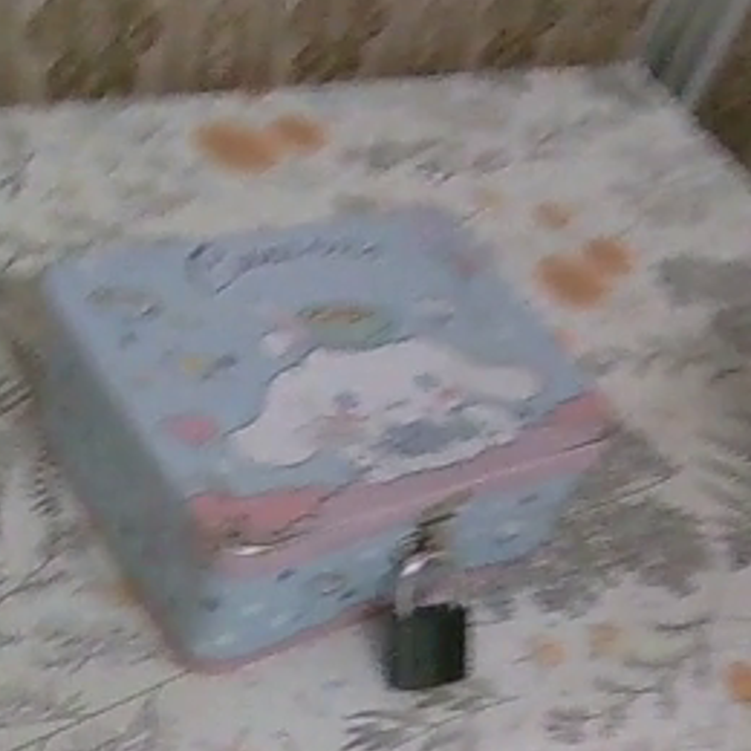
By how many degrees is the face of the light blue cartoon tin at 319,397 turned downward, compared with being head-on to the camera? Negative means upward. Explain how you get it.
Normal (right, down, forward): x=0.28, y=-0.70, z=-0.65
Result: -46
